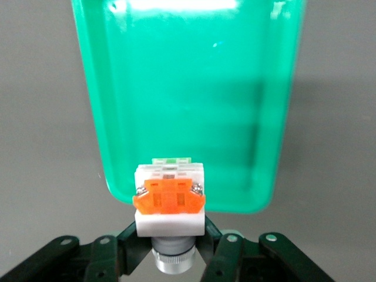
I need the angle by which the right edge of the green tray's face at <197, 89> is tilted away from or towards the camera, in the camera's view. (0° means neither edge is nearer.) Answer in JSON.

{"direction": "towards", "degrees": 6}

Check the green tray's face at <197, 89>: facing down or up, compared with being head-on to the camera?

down

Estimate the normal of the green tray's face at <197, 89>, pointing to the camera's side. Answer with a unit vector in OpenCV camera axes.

x=-0.14, y=0.40, z=-0.90

